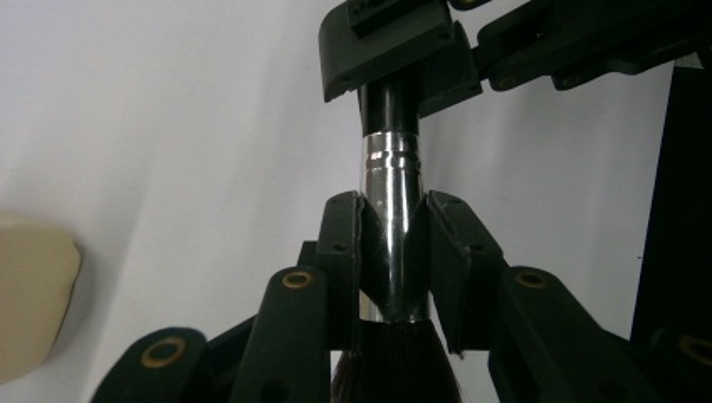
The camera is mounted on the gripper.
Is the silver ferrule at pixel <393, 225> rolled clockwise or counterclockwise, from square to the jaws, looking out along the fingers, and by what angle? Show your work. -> Ends: upper <392, 131>; lower <393, 321>
Axis, lower to upper (right, down, forward): (0.00, -0.99, 0.10)
Fingers: (0.00, -0.30, 0.95)
Result: 0 degrees.
